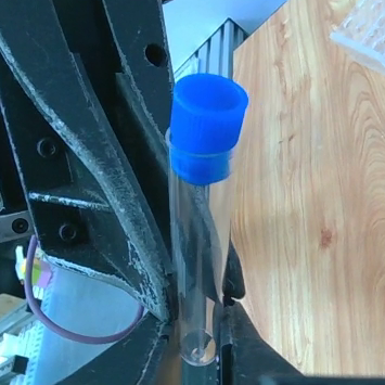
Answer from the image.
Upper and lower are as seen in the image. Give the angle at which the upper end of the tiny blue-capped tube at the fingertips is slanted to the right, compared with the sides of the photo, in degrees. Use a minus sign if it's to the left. 2
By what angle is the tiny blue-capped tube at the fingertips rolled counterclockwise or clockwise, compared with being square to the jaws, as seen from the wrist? CW by 4 degrees.
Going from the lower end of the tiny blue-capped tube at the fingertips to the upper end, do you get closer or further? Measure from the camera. Closer.
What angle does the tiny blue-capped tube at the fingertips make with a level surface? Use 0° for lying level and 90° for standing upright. 38 degrees.
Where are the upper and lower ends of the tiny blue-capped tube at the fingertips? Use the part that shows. (x=204, y=73) and (x=195, y=364)
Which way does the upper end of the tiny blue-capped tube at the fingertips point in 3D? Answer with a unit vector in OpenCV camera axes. (0.01, -0.76, -0.65)
